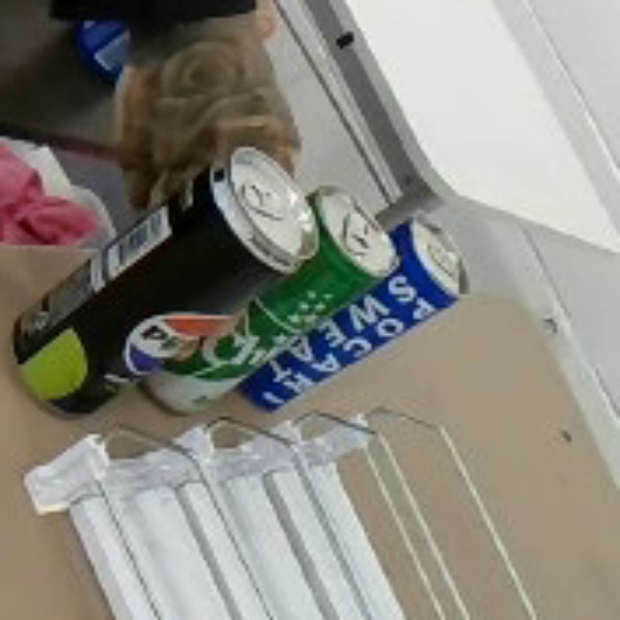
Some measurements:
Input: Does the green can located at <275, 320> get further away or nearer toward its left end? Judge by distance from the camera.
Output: further away
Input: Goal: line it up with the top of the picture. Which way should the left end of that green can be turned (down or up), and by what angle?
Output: turn it 39 deg up
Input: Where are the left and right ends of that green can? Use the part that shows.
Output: <168, 411> and <386, 231>
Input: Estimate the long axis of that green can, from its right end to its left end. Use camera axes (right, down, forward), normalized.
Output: [-0.67, 0.54, 0.50]
